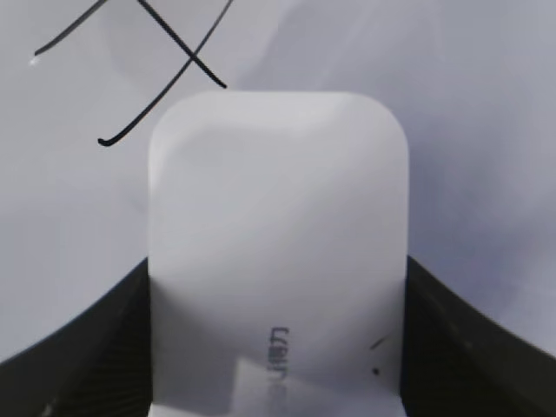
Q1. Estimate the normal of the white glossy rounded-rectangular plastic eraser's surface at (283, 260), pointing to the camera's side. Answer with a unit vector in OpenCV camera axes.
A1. x=-0.01, y=0.08, z=-1.00

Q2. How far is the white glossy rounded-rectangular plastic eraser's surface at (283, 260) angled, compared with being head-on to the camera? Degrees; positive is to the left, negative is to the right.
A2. 0

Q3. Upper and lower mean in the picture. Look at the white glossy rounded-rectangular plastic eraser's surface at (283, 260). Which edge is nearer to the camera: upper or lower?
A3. the upper edge

